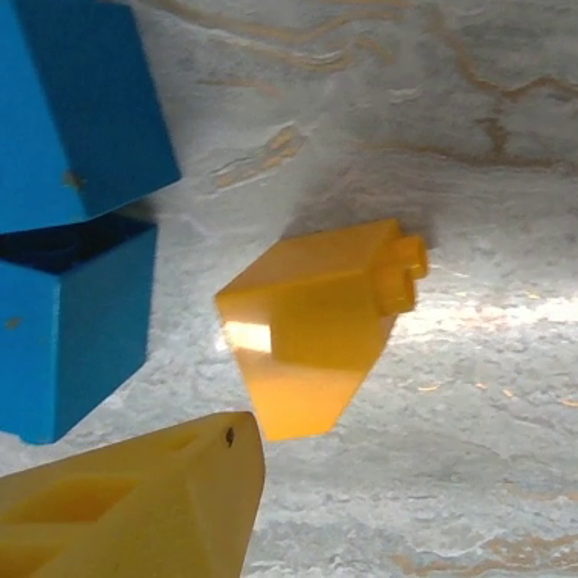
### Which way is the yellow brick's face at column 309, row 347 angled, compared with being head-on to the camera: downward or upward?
downward

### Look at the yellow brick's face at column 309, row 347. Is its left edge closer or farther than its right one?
farther

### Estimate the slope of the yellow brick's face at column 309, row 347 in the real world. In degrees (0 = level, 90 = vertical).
3°

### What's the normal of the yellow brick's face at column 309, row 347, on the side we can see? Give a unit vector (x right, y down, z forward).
(-0.31, 0.37, -0.88)

